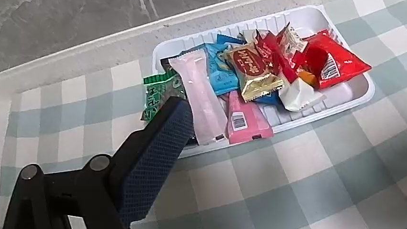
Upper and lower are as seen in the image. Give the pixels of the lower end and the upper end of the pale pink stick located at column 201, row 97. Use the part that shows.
column 217, row 142 and column 187, row 52
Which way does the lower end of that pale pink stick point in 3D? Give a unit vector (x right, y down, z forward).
[0.30, 0.91, 0.28]
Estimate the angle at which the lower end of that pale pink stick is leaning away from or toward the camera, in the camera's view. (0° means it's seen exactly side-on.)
away from the camera by 13 degrees
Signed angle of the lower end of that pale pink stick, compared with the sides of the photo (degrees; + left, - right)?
-18
